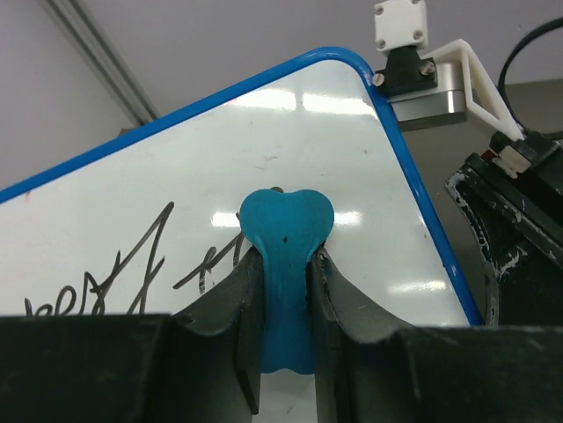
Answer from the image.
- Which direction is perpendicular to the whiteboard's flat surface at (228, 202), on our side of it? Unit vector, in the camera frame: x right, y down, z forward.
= [-0.05, -0.03, -1.00]
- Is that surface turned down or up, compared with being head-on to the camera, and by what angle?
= 3° up
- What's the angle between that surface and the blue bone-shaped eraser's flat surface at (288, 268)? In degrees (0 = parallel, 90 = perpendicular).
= 13°
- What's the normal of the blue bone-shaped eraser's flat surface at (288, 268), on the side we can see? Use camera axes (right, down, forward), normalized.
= [-0.06, -0.24, -0.97]
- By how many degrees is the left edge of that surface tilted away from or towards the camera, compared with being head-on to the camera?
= 2° away
